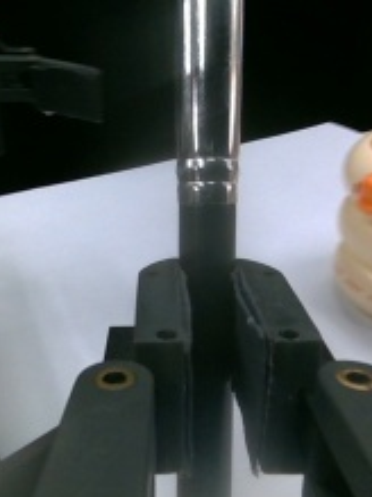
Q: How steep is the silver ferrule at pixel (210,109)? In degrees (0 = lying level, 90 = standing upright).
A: 61 deg
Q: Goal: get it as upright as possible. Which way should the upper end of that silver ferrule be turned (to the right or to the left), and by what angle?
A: turn it 6 deg left
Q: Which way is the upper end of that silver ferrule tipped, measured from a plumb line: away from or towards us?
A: away
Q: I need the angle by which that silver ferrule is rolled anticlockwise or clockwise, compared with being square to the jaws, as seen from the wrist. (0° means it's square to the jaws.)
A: 2 deg clockwise
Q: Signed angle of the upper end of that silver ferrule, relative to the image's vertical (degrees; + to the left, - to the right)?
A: -2
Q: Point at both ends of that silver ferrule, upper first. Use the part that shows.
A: (214,0) and (206,205)
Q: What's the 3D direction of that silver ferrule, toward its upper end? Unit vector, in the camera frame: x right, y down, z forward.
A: x=0.04, y=-1.00, z=-0.06
